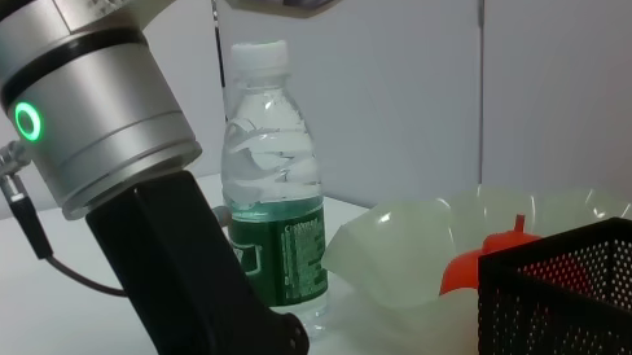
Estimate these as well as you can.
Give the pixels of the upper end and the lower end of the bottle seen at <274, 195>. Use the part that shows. <250, 42> and <297, 339>
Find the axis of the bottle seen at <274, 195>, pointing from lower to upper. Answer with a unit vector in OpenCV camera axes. [-0.15, -0.98, -0.12]
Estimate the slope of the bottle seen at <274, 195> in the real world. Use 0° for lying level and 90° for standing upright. 82°
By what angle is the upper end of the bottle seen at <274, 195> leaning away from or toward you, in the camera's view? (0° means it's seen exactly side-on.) toward me by 8°
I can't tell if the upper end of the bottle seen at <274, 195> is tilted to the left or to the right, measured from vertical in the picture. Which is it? to the left
